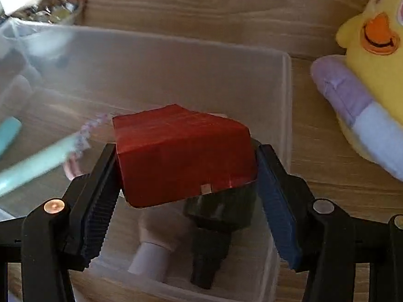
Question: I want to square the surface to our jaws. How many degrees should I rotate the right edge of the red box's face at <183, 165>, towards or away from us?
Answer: Turn it 8° towards us

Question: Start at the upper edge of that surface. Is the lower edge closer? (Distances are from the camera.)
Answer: No

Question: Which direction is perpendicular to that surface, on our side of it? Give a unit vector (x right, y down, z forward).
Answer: (0.19, 0.14, -0.97)

